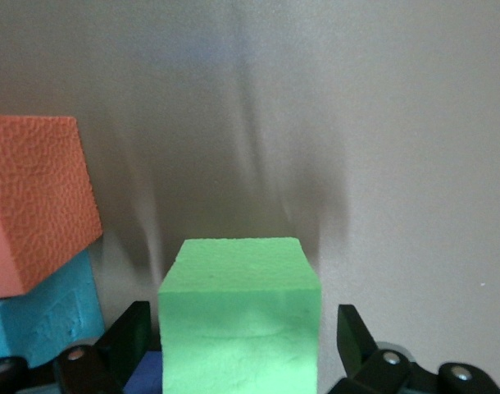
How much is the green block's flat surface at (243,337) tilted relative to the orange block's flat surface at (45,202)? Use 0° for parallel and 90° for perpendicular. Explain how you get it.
Normal (right, down, forward): [0.04, 0.23, -0.97]
Other normal: [0.99, -0.11, -0.04]
Result: 87°
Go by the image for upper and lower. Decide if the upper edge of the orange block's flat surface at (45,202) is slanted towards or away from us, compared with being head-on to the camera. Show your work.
Normal (right, down, forward): [0.99, -0.11, -0.04]
Result: away from us
